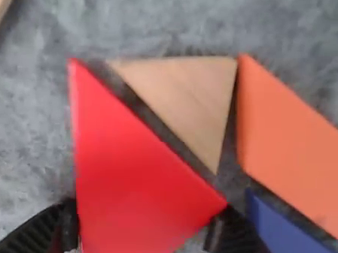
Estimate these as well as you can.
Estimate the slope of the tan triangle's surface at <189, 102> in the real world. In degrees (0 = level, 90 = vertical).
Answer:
1°.
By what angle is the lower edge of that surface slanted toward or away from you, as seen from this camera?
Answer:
Away by 15°.
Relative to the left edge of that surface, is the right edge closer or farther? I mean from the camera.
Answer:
Farther.
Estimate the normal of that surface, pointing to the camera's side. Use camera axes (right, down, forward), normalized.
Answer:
x=0.15, y=0.32, z=-0.93
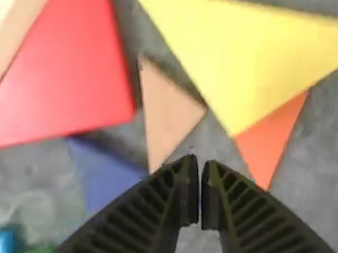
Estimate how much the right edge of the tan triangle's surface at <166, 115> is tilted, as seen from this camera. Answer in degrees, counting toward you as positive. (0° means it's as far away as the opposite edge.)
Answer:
6
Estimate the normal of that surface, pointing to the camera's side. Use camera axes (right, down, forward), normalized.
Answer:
x=-0.10, y=0.28, z=-0.95
